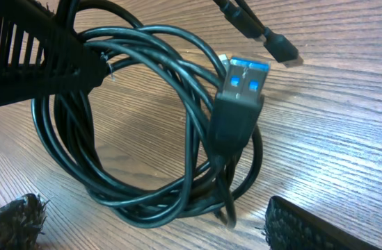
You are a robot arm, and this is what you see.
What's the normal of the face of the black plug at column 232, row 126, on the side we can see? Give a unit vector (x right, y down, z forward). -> x=-0.29, y=0.68, z=-0.67
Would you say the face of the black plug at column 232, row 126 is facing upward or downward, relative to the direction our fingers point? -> Down.
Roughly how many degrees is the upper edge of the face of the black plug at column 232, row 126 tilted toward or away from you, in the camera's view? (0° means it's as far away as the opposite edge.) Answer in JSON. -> {"direction": "toward", "degrees": 44}
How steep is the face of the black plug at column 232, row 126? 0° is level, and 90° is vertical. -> 60 degrees.
